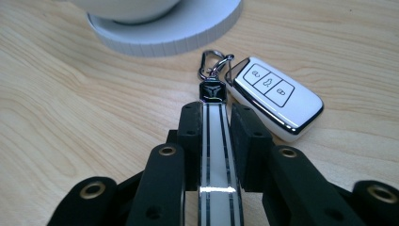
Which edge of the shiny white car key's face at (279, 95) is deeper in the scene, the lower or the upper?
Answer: The upper edge
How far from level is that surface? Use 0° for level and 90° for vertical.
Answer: 4°
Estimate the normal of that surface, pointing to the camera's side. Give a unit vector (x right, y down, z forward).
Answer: x=-0.15, y=-0.48, z=-0.86
